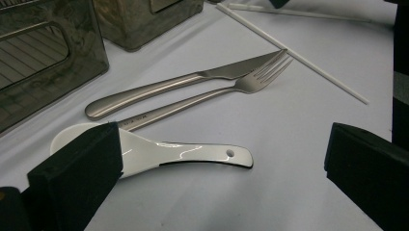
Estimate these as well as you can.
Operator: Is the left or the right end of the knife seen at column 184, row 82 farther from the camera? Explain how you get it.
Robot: Ends: right column 280, row 57; left column 83, row 108
Axis, left to right (right, down, forward): (0.88, -0.30, 0.36)
Result: Right.
